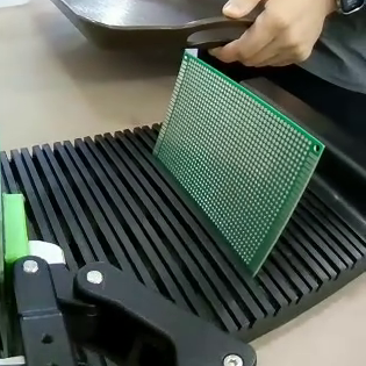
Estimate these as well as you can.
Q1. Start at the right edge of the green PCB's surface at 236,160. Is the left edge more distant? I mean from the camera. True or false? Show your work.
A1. Normal (right, down, forward): (-0.79, 0.01, -0.62)
Result: true

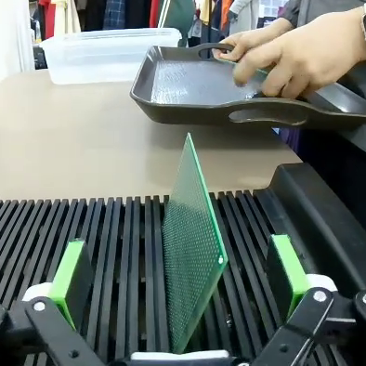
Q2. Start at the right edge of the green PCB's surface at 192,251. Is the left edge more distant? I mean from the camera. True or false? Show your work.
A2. Normal (right, down, forward): (-0.97, -0.16, -0.20)
Result: true

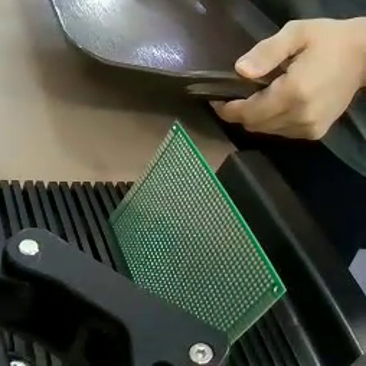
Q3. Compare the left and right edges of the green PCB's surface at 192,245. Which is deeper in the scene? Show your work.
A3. Normal (right, down, forward): (-0.74, -0.17, -0.66)
Result: the left edge

